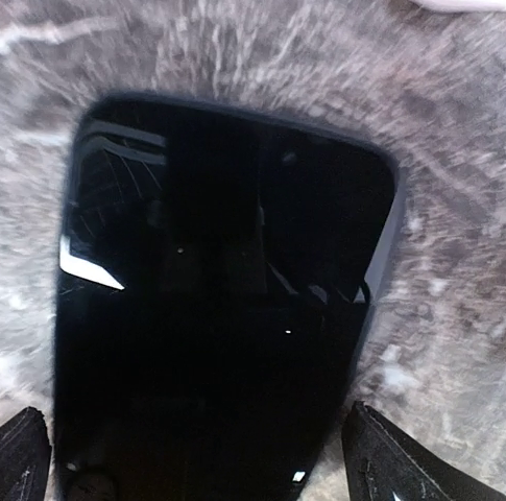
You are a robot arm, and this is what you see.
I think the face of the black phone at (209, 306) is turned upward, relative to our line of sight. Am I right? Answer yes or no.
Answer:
No.
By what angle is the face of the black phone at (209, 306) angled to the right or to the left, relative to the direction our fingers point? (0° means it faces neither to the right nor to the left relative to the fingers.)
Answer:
2 degrees to the left.
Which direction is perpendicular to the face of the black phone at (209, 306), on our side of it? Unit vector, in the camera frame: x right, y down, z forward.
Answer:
x=0.12, y=0.14, z=-0.98
